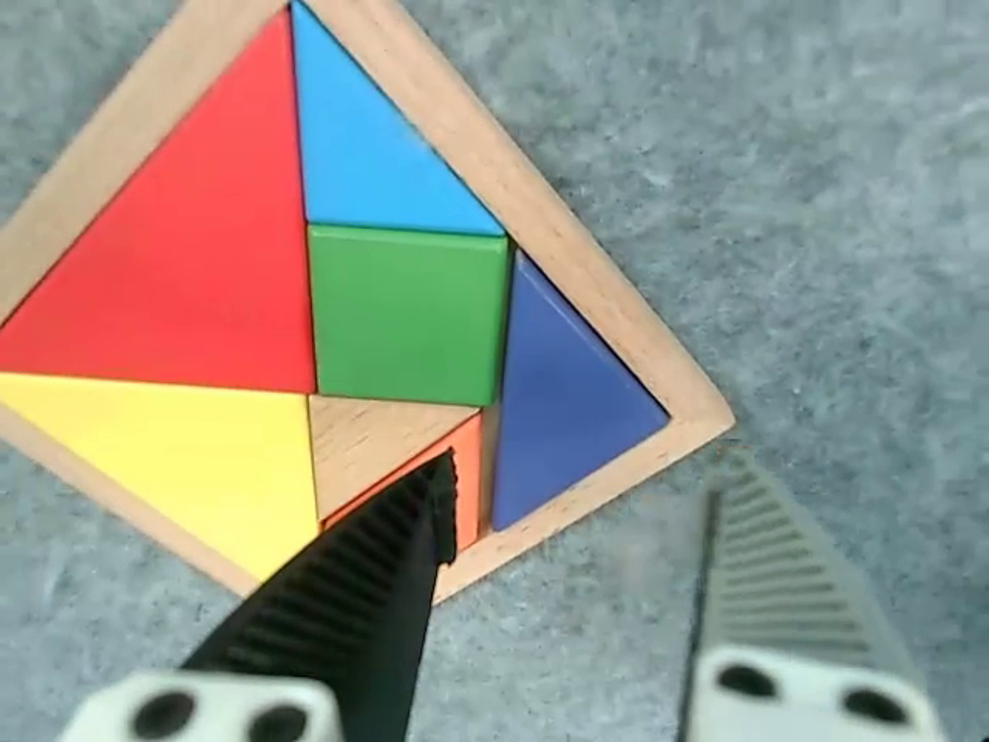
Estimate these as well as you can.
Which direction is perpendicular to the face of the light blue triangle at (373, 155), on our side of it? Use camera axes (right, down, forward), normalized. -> [-0.03, 0.48, -0.87]
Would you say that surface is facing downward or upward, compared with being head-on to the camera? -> down
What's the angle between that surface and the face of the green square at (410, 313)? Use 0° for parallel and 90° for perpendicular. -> 2 degrees
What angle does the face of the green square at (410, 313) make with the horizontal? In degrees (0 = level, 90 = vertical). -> 1 degree
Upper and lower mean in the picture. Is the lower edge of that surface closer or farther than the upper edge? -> farther
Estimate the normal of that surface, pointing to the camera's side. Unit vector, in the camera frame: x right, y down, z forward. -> [-0.04, 0.51, -0.86]
